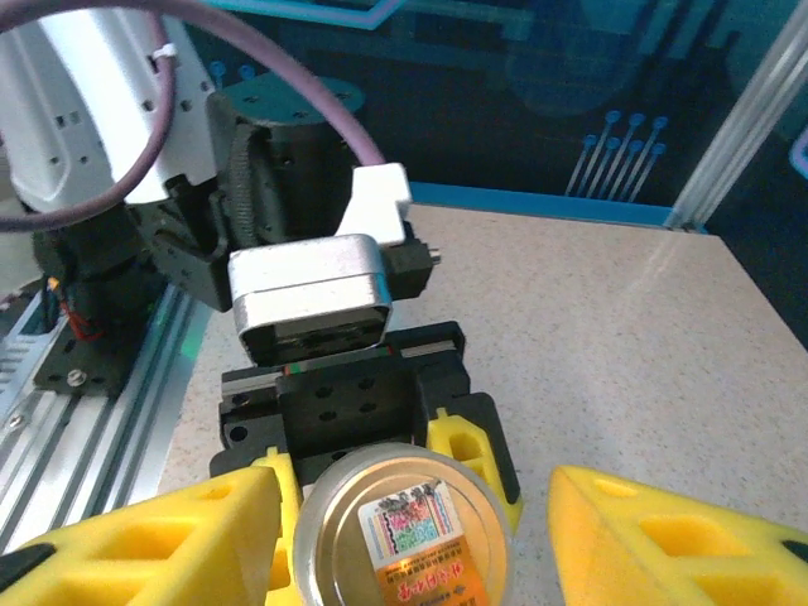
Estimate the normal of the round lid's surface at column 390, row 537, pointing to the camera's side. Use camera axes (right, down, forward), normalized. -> [0.06, -0.39, -0.92]
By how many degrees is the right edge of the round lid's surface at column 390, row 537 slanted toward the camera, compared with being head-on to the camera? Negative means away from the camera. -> -2
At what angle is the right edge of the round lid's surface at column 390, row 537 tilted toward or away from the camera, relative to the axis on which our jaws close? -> 4° away
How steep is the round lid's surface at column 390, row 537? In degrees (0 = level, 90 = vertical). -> 23°
